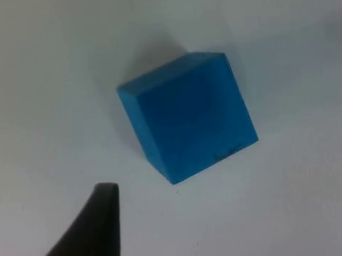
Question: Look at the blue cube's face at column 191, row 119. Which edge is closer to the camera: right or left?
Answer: Left

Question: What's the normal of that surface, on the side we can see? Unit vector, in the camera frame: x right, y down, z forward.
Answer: (0.30, 0.14, -0.94)

